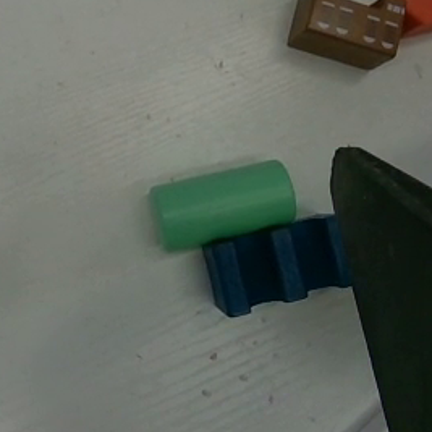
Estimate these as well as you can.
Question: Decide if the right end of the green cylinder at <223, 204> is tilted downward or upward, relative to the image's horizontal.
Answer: up

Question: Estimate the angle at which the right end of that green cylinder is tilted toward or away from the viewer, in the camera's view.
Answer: 11 degrees away

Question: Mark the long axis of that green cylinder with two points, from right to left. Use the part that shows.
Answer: <292, 187> and <155, 221>

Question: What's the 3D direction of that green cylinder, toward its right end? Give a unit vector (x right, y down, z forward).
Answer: [0.95, -0.24, 0.17]

